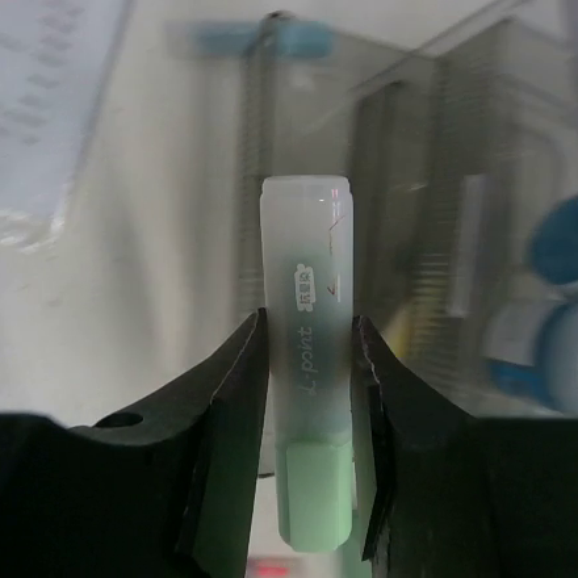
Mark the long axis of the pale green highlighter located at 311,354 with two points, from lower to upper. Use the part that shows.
316,552 and 307,175
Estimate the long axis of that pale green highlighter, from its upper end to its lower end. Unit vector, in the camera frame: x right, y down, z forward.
[0.03, 0.97, 0.23]
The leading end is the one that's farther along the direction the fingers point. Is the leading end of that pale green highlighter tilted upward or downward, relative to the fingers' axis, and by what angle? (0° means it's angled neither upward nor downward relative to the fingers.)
Upward by 50 degrees
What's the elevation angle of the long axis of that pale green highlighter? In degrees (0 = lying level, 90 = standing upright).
8 degrees
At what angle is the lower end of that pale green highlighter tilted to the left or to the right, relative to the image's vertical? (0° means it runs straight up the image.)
To the right by 1 degree
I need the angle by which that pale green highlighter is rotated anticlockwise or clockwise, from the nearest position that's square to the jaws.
Anticlockwise by 2 degrees
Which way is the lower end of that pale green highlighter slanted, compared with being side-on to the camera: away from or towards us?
Away from us
